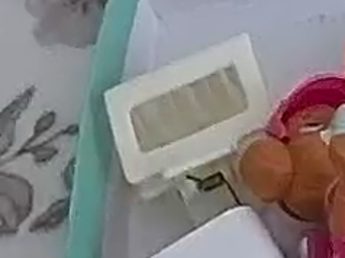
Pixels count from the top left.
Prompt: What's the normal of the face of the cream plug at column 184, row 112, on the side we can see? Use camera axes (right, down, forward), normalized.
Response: (-0.31, -0.31, -0.90)

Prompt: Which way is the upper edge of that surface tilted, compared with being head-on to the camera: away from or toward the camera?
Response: away from the camera

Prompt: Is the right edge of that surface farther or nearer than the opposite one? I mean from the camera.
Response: nearer

